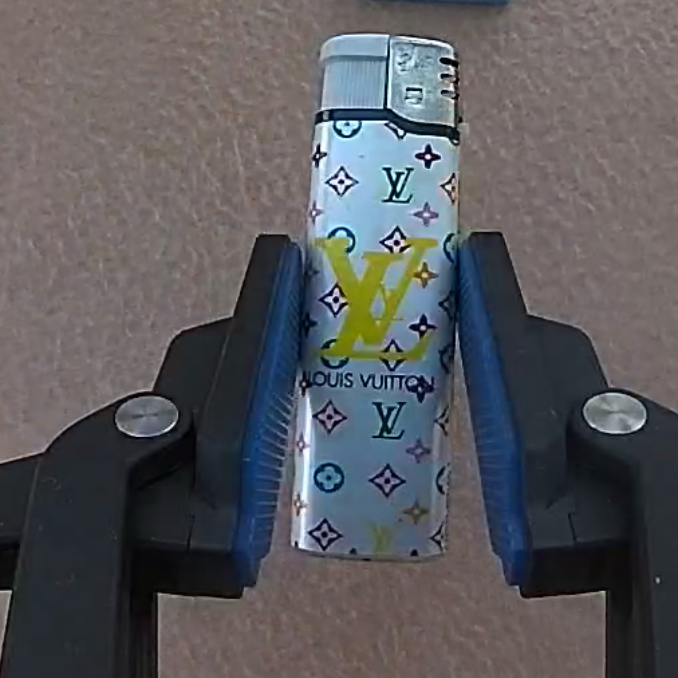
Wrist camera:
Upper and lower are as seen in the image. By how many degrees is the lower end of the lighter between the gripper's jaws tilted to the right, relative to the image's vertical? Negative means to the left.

0

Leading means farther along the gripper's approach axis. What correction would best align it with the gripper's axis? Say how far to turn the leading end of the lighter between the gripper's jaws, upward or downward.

Turn it 56 deg down

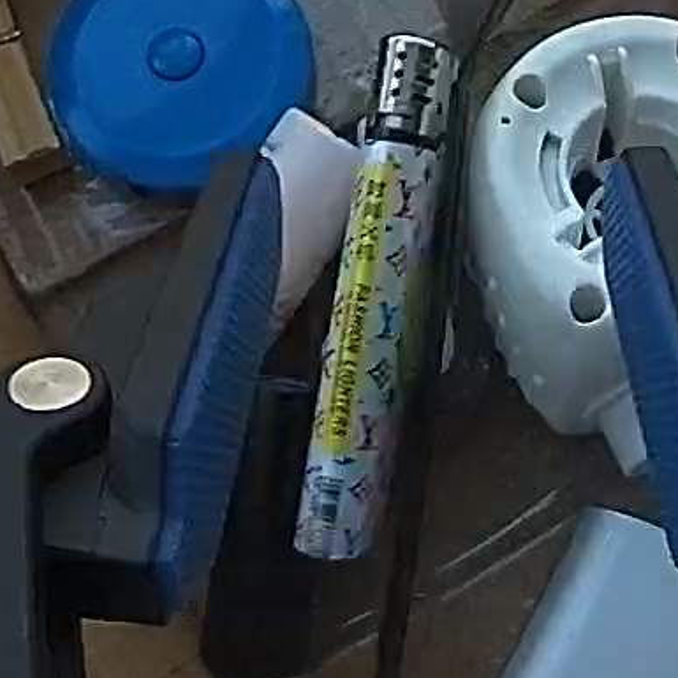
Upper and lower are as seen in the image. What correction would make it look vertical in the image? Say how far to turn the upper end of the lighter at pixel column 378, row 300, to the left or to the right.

Turn it 10 deg left

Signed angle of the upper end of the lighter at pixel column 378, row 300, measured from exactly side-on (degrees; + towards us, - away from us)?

-8

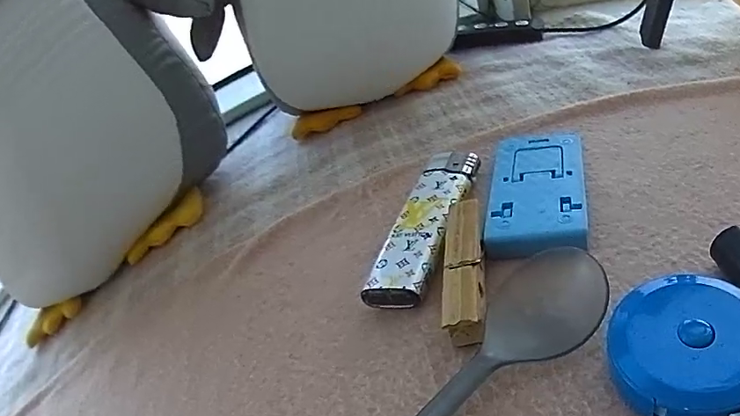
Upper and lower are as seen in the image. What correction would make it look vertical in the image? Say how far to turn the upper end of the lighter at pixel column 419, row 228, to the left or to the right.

Turn it 23 deg left

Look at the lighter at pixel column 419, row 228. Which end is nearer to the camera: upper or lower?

Lower

